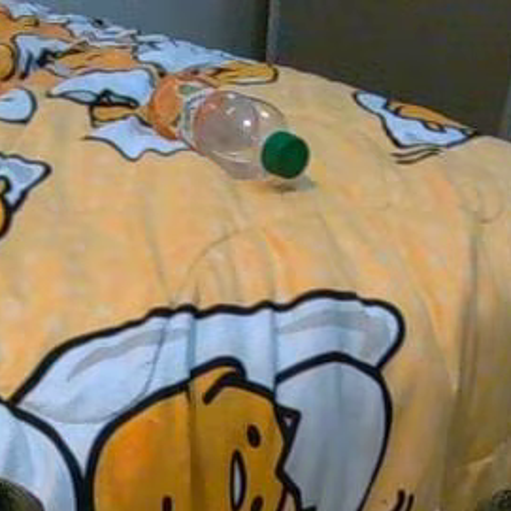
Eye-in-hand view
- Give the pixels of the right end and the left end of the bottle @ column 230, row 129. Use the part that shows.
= column 306, row 165 and column 153, row 93
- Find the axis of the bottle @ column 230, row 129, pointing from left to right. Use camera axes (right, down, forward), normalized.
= [0.61, 0.38, -0.70]
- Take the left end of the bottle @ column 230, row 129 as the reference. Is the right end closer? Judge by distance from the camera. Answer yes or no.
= yes
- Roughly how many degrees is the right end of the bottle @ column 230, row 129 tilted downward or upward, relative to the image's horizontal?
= 25° downward
